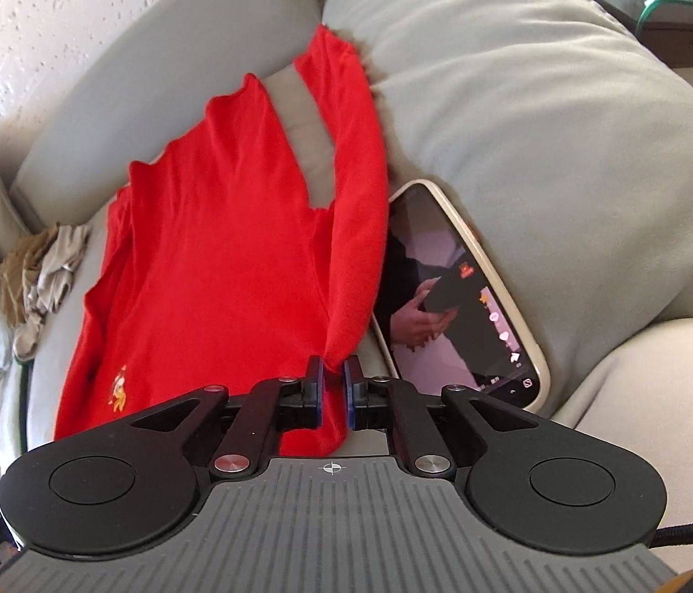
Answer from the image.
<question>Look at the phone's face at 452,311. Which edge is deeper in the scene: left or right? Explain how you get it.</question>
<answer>Normal (right, down, forward): (-0.64, -0.24, -0.73)
Result: The left edge.</answer>
